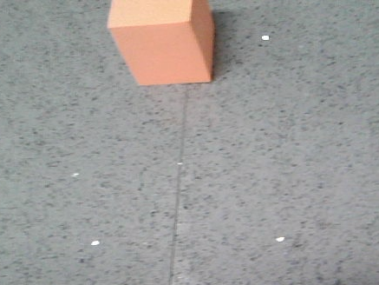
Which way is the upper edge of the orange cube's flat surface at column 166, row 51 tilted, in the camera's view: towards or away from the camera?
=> towards
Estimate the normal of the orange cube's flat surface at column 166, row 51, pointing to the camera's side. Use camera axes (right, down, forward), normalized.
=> [-0.07, 0.84, -0.53]
